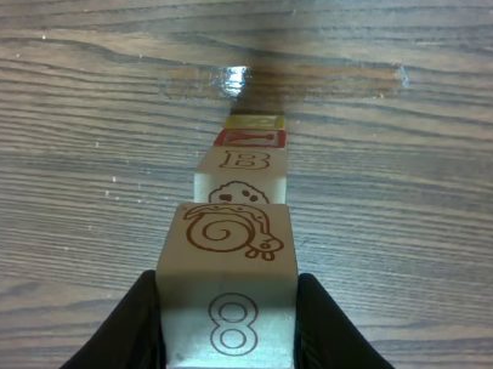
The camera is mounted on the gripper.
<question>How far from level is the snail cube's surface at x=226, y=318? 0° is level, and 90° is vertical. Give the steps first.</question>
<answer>Normal (right, down, forward): [-0.02, 0.38, -0.93]
Up: [-0.10, 0.37, -0.92]
Result: 5°</answer>
